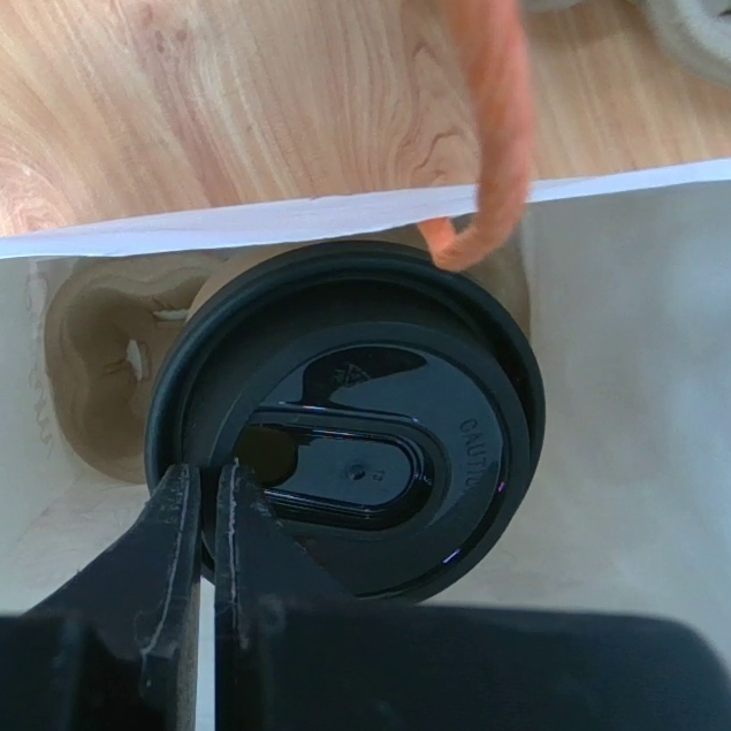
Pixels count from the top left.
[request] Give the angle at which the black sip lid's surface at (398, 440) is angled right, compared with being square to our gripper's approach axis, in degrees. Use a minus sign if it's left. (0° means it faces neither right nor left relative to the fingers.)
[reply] -4
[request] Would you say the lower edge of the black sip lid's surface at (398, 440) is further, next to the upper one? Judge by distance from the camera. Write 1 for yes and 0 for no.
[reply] 1
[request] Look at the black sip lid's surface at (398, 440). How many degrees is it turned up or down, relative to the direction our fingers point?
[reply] 29 degrees up
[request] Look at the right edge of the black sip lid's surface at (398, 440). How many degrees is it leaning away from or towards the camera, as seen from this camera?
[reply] 10 degrees away from the camera
